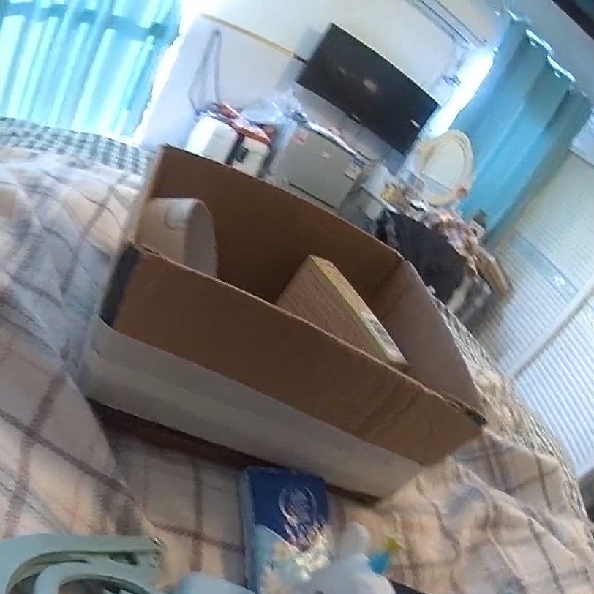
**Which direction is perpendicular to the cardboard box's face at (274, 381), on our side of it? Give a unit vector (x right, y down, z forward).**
(0.15, 0.50, -0.85)

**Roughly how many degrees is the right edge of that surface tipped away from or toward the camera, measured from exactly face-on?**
7° away.

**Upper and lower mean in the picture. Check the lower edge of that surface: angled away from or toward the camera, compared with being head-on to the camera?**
Away.

